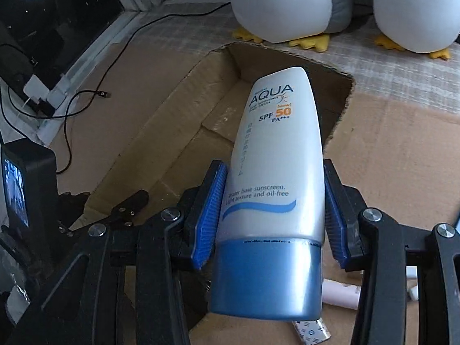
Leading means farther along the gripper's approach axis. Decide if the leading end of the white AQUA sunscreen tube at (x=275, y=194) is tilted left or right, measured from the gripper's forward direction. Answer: Right
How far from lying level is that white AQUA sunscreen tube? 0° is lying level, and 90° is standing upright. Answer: 10 degrees
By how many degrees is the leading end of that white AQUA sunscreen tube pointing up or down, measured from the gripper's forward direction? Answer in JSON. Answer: {"direction": "up", "degrees": 29}
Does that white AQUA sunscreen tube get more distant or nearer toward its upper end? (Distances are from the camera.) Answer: More distant
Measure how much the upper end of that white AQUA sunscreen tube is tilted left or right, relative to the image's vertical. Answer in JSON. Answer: {"direction": "right", "degrees": 8}
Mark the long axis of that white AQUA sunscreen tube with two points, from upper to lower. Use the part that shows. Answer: (x=291, y=66) and (x=257, y=319)
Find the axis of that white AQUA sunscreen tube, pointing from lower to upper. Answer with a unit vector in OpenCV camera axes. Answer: (0.22, -0.85, 0.47)
